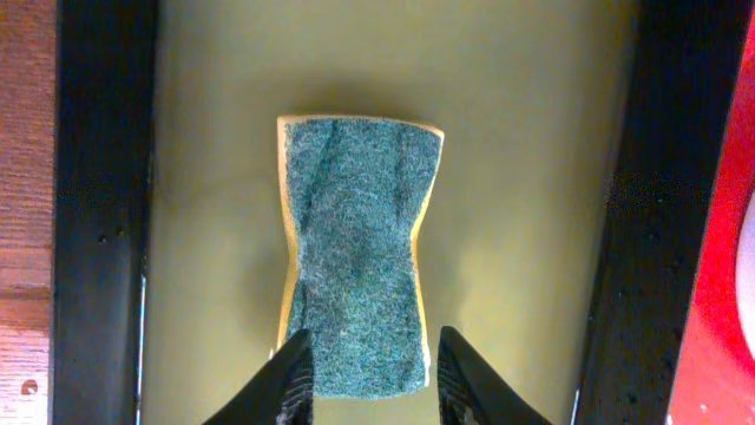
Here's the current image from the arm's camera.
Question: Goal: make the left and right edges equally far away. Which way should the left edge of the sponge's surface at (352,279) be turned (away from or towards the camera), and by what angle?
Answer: Turn it 4° away from the camera.

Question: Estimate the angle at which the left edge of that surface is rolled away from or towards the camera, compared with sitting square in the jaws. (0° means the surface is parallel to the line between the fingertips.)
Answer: 7° towards the camera.

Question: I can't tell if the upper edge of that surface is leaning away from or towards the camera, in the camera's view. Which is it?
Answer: Towards the camera.

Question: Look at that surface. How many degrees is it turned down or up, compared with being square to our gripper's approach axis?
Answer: 22° up.

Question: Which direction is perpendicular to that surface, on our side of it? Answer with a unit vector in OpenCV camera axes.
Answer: [0.13, 0.08, -0.99]

